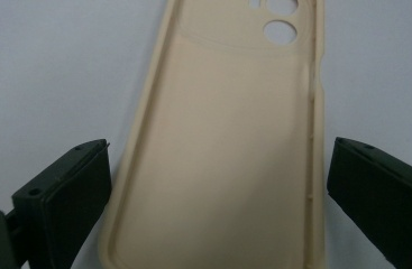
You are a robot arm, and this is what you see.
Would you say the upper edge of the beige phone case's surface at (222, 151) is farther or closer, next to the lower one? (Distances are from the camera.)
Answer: farther
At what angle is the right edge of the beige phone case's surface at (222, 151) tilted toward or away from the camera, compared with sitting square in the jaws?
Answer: 0°
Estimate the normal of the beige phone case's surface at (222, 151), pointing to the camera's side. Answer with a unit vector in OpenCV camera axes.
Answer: [0.05, -0.32, -0.95]
